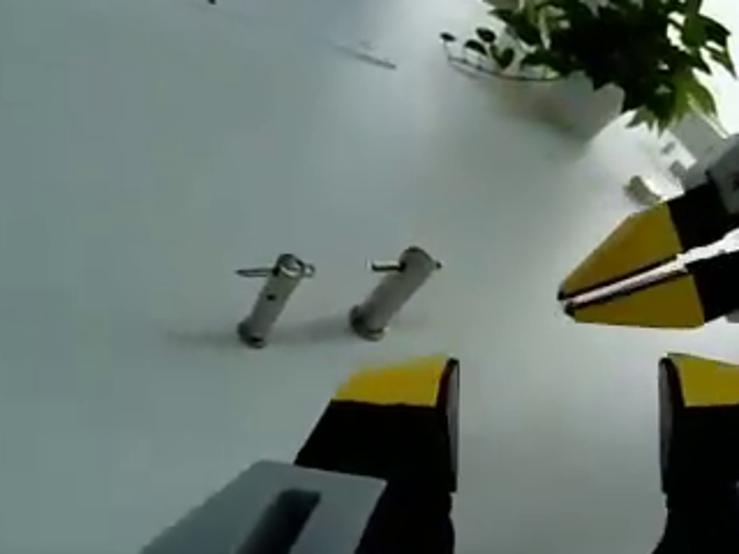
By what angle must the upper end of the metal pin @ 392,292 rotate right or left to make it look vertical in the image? turn it left by 39 degrees
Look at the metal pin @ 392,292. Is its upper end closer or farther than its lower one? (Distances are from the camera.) closer
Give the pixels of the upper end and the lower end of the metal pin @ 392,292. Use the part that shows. 425,252 and 358,333
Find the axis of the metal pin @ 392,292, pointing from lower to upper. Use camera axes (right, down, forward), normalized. [0.46, -0.60, -0.66]
